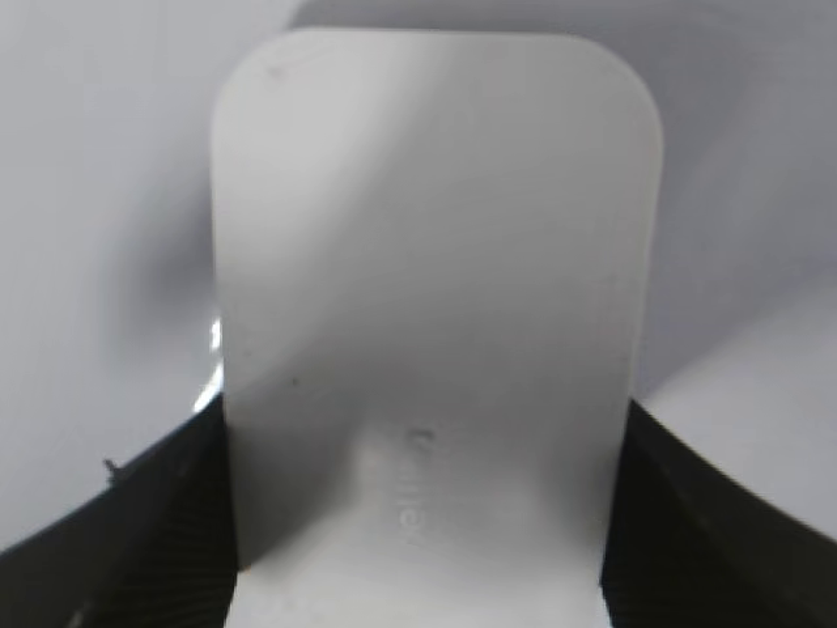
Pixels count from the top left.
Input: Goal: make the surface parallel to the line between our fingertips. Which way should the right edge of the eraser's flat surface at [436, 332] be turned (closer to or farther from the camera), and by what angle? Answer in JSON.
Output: {"turn": "farther", "degrees": 4}
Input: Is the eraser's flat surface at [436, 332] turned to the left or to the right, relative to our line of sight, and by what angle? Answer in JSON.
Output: {"direction": "left", "degrees": 1}
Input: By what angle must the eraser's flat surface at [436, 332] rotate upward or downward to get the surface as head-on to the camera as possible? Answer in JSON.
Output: {"turn": "up", "degrees": 18}
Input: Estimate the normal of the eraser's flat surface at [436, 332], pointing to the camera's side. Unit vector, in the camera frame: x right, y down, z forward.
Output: (-0.04, 0.28, -0.96)
